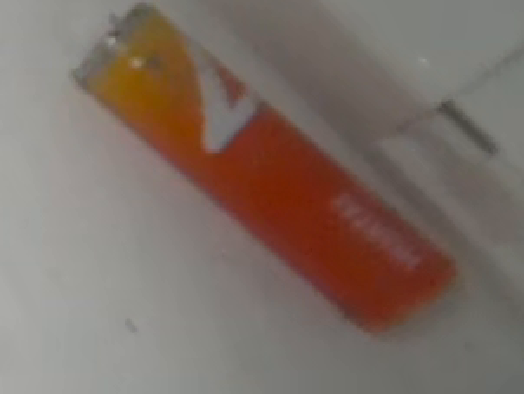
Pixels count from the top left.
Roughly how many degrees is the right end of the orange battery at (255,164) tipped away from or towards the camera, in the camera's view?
away by 14 degrees
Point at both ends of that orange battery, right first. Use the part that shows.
(423,306) and (104,37)
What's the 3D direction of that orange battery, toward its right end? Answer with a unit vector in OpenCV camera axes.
x=0.68, y=0.69, z=0.25
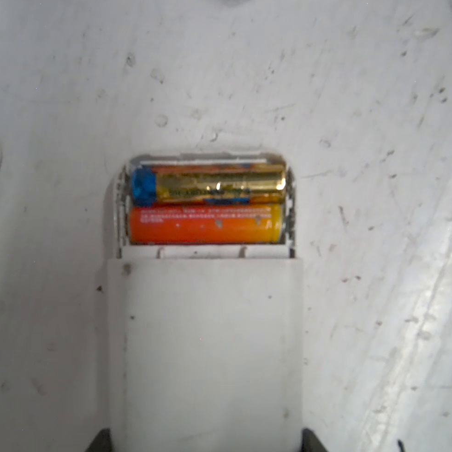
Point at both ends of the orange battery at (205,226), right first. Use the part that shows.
(283,225) and (128,226)
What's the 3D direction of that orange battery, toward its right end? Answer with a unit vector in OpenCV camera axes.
x=1.00, y=0.00, z=-0.03
